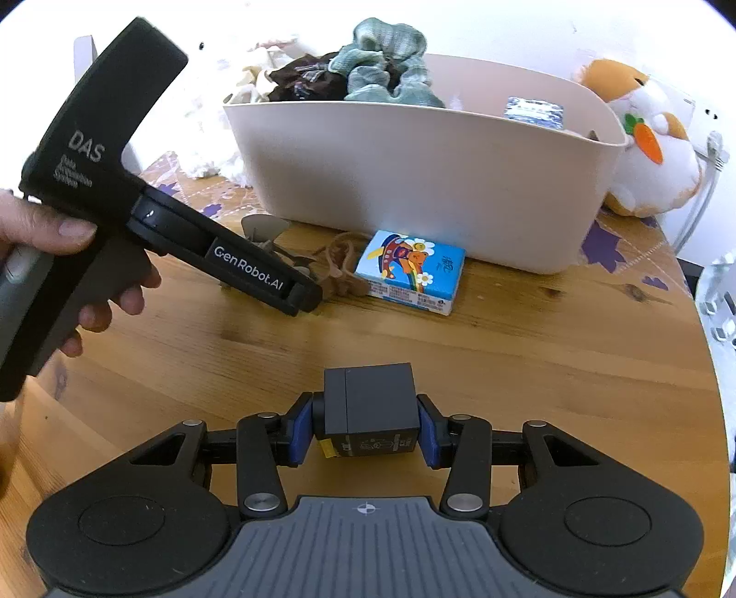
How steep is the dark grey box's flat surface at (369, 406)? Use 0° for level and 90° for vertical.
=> 2°
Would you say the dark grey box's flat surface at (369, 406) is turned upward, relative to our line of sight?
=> yes
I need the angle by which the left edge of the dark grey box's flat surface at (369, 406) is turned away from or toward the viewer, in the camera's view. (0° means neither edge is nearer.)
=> 3° away from the viewer
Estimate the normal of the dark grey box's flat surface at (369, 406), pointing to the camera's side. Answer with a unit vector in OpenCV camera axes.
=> (-0.05, -0.67, -0.74)
